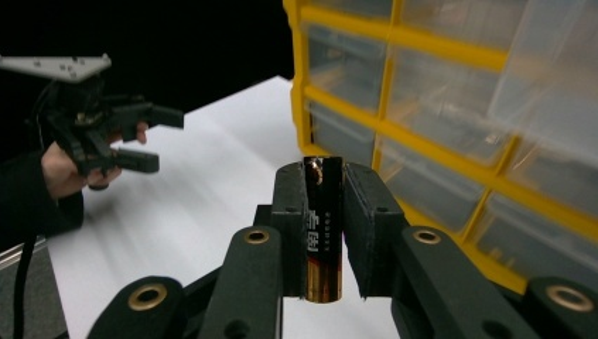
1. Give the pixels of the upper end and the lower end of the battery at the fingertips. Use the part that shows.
column 324, row 157 and column 324, row 302
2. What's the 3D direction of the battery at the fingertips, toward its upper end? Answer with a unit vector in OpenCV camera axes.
x=0.00, y=-1.00, z=0.07
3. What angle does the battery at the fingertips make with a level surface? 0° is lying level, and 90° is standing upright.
46 deg
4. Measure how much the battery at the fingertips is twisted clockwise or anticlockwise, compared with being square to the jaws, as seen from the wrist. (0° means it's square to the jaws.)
0 deg
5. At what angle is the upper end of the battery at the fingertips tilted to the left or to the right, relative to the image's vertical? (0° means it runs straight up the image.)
0 deg
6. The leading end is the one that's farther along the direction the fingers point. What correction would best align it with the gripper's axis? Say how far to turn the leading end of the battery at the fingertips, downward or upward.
Turn it down by 68 deg
